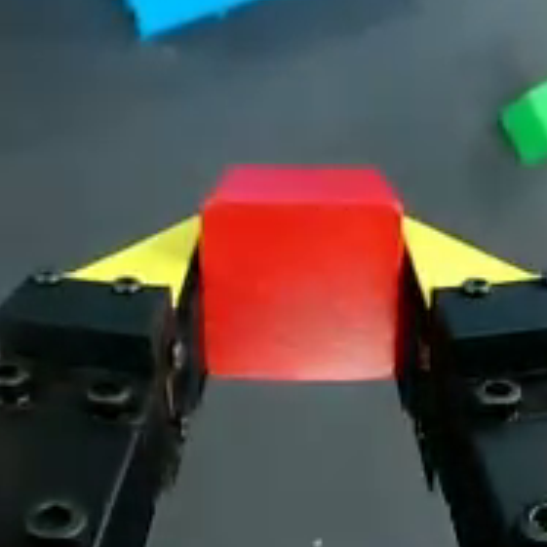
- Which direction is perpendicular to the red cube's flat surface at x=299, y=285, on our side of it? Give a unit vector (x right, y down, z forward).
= x=-0.06, y=0.29, z=-0.95
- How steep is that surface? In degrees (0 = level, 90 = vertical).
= 21 deg.
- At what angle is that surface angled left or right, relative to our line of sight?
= 1 deg left.
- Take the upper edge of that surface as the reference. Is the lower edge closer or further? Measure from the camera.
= Further.
